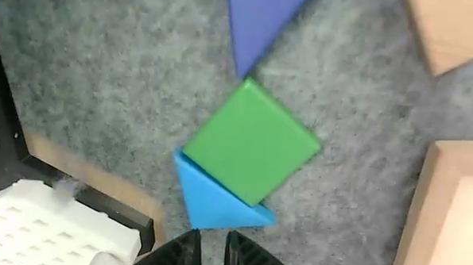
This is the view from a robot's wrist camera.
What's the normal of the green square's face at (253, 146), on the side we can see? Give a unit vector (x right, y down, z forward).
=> (-0.06, 0.41, -0.91)
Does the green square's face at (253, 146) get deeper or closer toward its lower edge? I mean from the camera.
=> deeper
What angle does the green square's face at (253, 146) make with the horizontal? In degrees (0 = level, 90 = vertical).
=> 2°
